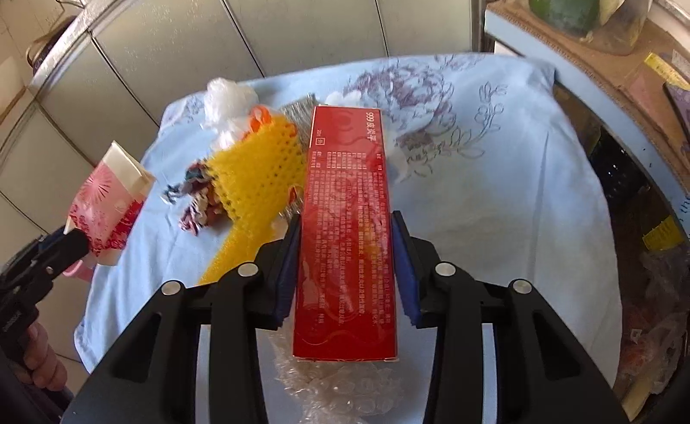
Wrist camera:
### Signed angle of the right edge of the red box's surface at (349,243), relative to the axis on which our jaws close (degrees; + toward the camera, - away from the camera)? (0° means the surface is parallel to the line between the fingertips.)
-3

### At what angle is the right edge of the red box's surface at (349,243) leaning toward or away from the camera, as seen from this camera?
4 degrees away

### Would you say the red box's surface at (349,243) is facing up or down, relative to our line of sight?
up

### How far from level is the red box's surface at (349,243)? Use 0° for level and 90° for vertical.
17 degrees

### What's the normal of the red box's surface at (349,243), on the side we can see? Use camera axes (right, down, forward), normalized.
x=0.05, y=-0.43, z=-0.90

